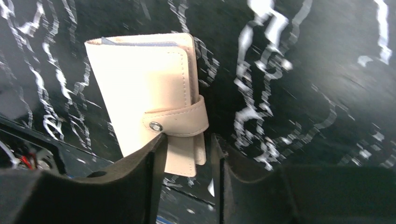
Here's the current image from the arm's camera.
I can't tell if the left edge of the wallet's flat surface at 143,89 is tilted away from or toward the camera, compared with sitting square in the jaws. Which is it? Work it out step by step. Normal (right, down, forward): [-0.23, 0.51, -0.83]
Line between the fingertips: [1.00, -0.01, 0.01]
Result: away
